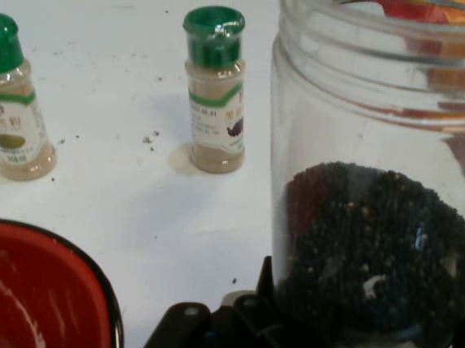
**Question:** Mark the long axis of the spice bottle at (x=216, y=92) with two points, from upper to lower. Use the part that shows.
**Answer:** (x=214, y=6) and (x=217, y=172)

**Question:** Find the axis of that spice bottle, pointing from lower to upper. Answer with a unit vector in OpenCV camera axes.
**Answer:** (0.01, -0.78, -0.63)

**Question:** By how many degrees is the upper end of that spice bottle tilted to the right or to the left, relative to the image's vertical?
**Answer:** 1 degree left

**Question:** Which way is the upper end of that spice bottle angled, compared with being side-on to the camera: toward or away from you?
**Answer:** toward

